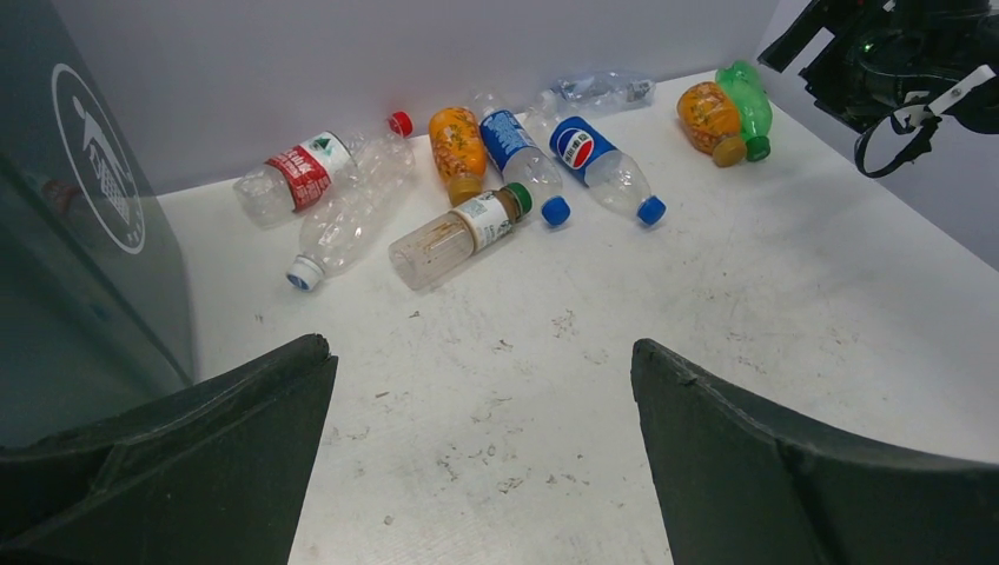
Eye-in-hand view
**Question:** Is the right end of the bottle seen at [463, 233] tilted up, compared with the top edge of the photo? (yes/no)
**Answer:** yes

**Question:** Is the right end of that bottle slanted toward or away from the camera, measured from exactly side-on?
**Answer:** away from the camera

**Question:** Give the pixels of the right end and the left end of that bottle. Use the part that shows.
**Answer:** [530, 193] and [397, 272]

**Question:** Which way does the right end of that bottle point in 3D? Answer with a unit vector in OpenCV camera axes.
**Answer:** (0.76, -0.51, 0.40)

